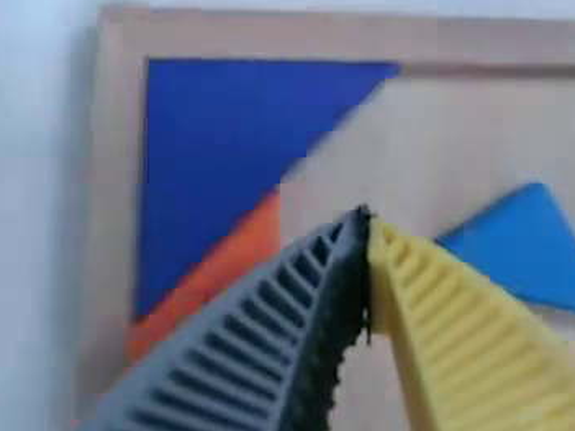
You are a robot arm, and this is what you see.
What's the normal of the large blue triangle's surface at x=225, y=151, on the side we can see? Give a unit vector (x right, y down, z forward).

[0.06, 0.01, -1.00]

